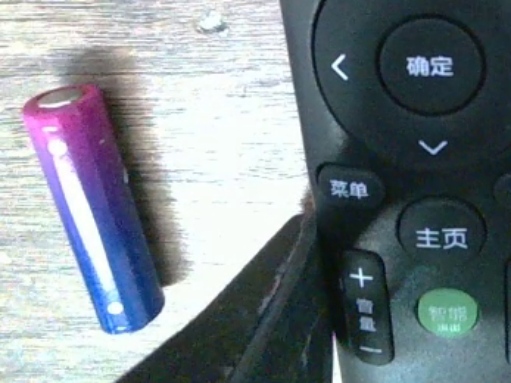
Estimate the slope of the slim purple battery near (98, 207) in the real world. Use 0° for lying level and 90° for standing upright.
1 degree
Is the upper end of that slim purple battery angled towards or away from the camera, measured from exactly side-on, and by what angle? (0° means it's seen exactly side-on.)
towards by 31 degrees
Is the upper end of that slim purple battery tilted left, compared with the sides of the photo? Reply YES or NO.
YES
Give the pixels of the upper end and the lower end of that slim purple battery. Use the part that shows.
(62, 87) and (136, 330)
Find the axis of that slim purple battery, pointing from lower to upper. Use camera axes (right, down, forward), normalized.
[-0.18, -0.83, -0.53]
